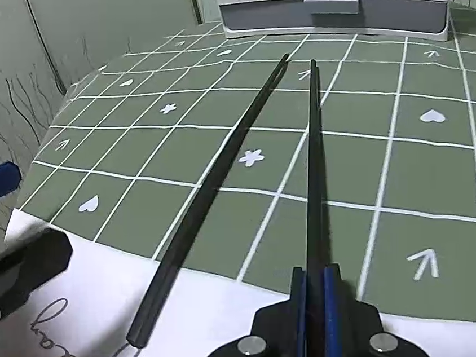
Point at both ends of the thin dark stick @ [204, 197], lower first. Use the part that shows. [134, 346] and [288, 54]
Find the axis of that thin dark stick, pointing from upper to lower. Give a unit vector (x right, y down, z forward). x=-0.34, y=0.70, z=-0.63
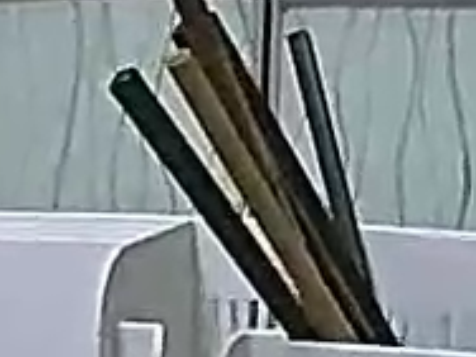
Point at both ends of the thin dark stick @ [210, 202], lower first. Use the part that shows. [303, 334] and [118, 71]
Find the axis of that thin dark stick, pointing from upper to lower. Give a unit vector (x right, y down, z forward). x=0.53, y=0.79, z=0.31
